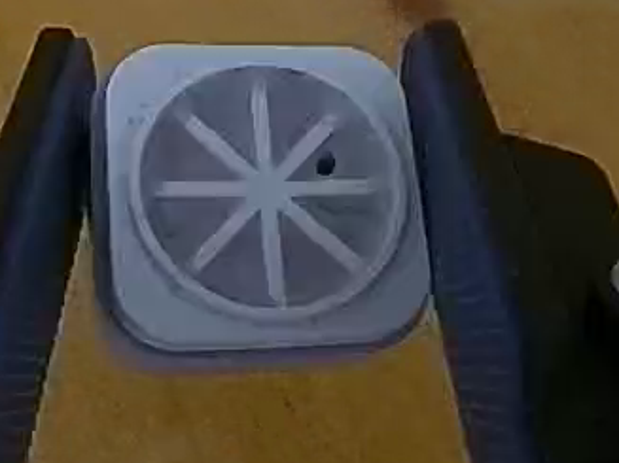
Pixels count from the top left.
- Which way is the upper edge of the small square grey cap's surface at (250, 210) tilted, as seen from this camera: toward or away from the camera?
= Away.
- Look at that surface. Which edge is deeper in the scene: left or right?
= Right.
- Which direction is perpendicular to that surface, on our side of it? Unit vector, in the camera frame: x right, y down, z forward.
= [0.24, -0.18, -0.95]
